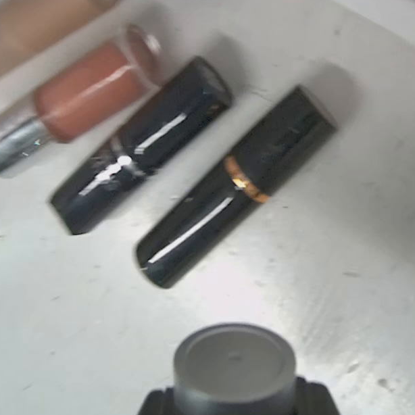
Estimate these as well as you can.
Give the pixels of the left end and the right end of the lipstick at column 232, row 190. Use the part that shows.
column 144, row 274 and column 321, row 106
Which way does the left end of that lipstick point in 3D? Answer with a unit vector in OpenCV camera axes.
[-0.68, 0.61, 0.39]
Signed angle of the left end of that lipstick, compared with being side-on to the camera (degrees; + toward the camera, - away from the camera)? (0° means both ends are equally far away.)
-21
